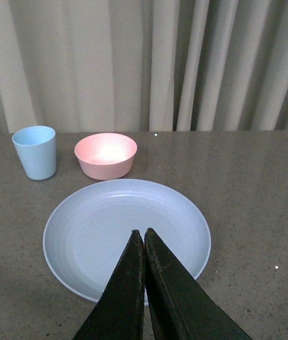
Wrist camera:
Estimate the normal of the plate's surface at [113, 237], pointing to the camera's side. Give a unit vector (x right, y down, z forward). [0.06, -0.83, -0.56]
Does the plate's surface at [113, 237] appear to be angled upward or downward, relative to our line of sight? up
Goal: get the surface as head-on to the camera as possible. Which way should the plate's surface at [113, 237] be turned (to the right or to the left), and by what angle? 0 deg
